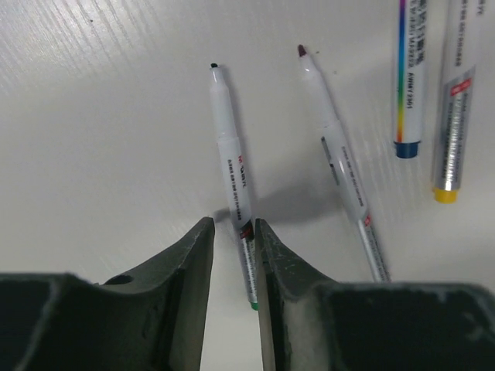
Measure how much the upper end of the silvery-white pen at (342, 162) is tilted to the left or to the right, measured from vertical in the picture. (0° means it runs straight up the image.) To the left by 20 degrees
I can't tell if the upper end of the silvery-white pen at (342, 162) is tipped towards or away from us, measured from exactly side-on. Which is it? Towards us
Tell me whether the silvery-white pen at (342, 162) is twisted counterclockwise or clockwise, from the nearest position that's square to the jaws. Counterclockwise
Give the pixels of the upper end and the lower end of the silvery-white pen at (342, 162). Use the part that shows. (299, 45) and (384, 281)
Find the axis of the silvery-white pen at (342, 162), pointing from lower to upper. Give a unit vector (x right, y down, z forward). [-0.41, -0.85, -0.32]
